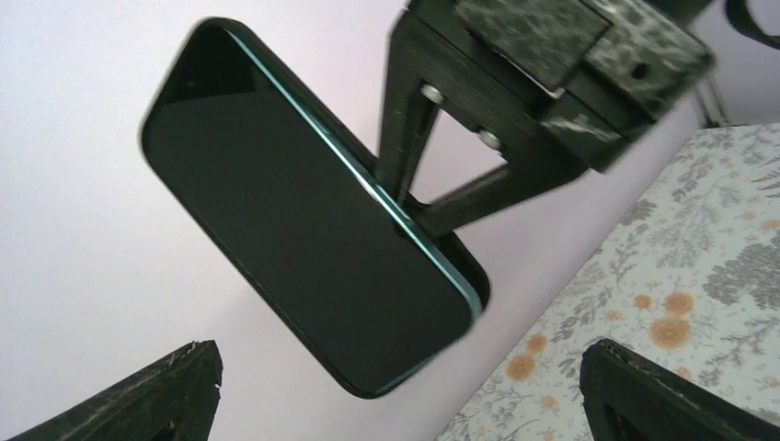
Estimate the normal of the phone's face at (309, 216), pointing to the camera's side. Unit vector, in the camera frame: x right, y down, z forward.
x=-0.35, y=0.25, z=-0.90
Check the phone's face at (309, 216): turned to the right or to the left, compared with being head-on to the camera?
Left.
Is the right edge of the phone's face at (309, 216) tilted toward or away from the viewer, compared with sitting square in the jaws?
Toward.
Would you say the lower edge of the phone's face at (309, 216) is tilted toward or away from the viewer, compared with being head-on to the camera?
Away.
